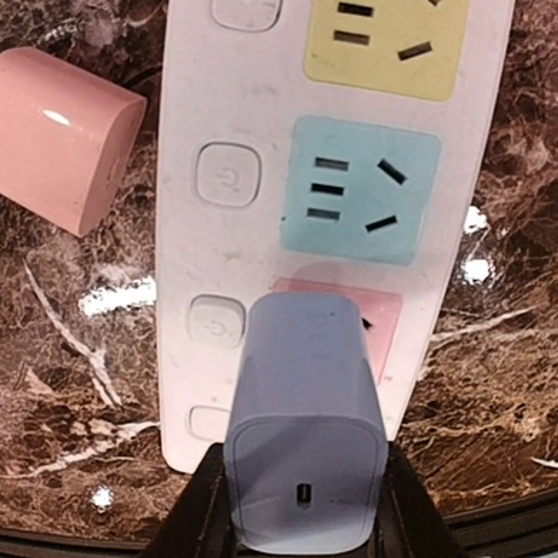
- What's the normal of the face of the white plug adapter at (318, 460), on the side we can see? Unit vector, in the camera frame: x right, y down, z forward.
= [-0.06, 0.38, -0.92]
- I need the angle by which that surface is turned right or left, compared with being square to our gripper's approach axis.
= 0 deg
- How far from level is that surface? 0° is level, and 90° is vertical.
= 7 deg
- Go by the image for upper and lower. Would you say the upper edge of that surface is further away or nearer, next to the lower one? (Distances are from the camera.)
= nearer
